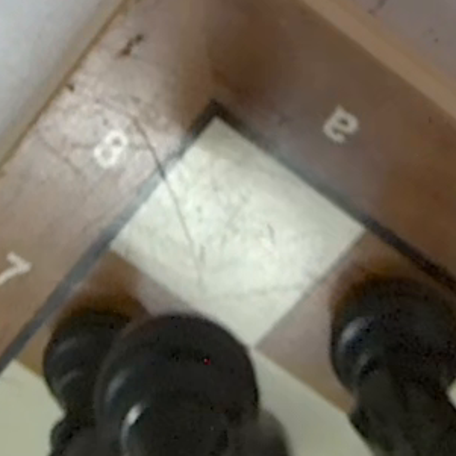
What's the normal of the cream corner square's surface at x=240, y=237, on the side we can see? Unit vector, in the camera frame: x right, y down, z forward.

[-0.06, 0.59, -0.80]

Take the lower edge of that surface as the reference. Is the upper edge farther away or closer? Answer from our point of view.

closer

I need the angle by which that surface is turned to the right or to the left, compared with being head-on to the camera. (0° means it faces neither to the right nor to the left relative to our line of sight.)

to the left by 3°

